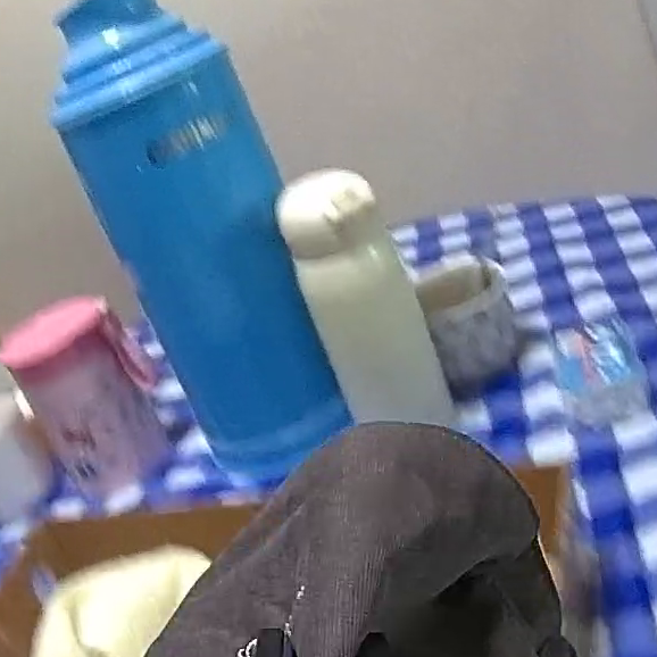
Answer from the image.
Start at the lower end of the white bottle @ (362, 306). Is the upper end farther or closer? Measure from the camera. Closer.
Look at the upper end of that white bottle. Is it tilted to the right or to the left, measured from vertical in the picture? To the left.
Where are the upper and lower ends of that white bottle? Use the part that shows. (313, 172) and (410, 440)
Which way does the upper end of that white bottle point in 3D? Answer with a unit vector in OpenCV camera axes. [-0.33, -0.84, -0.42]
